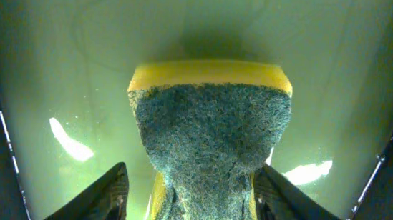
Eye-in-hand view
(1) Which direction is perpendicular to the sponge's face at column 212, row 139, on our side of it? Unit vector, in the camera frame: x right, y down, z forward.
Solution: [0.02, 0.49, -0.87]
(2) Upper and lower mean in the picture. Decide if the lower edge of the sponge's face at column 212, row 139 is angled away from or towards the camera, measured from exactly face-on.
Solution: Away
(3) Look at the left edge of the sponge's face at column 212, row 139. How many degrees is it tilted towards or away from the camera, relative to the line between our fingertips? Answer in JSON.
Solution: {"direction": "towards", "degrees": 1}
